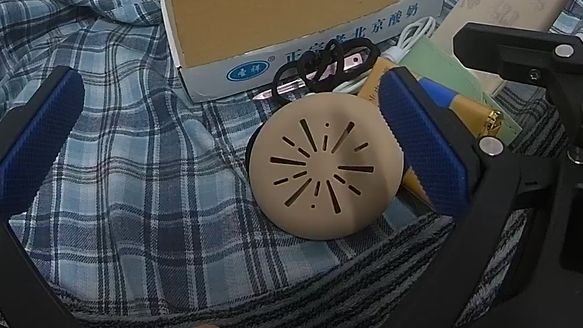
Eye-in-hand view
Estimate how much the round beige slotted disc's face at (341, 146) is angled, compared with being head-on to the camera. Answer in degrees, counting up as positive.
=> 5
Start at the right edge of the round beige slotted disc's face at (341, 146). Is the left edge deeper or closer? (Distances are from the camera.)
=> Deeper.
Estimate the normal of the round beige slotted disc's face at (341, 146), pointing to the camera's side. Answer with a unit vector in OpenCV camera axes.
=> [-0.27, -0.05, -0.96]
